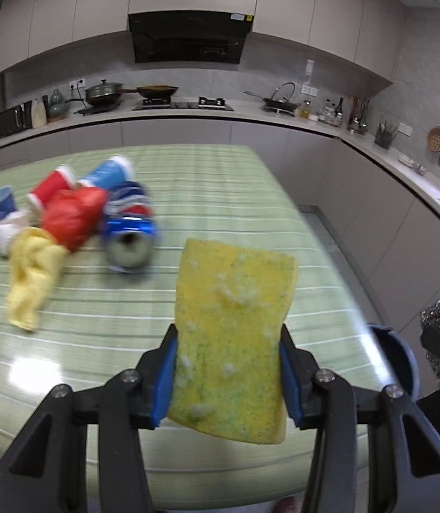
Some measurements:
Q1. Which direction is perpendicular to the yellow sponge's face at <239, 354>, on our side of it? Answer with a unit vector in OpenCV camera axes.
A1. [-0.02, -0.47, -0.88]

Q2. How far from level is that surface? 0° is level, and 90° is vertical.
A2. 22°

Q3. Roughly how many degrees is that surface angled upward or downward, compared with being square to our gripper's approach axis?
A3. 40° up

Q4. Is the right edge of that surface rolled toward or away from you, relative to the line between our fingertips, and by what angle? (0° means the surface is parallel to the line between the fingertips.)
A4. 1° toward

